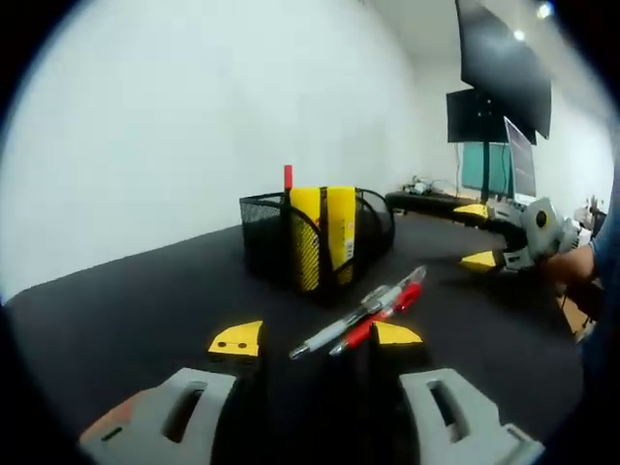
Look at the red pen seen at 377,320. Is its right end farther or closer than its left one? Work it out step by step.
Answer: Ends: right 422,284; left 328,352
Axis, left to right (right, down, forward): [0.81, -0.15, 0.56]
Result: farther
